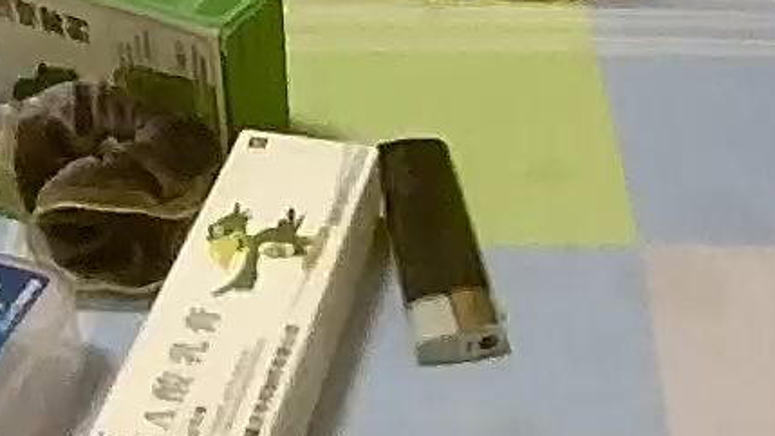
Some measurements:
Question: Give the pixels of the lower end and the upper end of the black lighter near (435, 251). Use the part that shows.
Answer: (462, 366) and (407, 136)

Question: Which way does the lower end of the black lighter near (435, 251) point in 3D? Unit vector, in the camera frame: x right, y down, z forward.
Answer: x=0.14, y=0.65, z=-0.74

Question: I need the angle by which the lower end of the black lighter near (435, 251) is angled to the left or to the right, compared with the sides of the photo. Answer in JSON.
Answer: {"direction": "right", "degrees": 13}

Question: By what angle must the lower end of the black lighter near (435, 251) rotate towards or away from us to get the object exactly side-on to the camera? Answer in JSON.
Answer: {"turn": "away", "degrees": 47}

